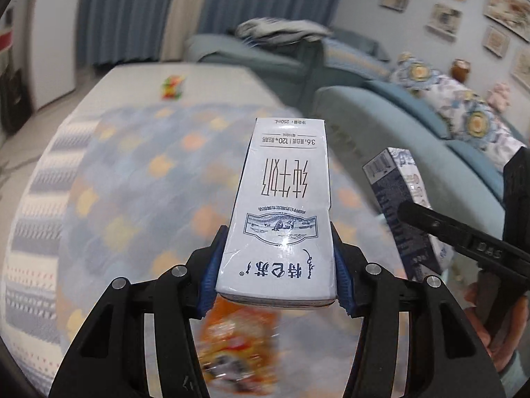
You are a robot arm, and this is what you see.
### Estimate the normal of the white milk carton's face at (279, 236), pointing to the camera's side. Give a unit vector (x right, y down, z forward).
x=-0.07, y=-0.60, z=-0.80

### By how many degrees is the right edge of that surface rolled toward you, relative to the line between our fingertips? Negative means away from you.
2

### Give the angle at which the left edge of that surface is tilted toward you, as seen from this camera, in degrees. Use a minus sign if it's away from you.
-1

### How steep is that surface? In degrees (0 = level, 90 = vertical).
18 degrees

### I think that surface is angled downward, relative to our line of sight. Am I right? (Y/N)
N

